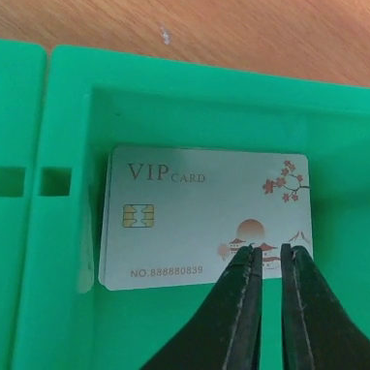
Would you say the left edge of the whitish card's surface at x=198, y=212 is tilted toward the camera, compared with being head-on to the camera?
Yes

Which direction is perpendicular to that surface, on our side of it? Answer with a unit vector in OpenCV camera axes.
[0.18, -0.11, -0.98]

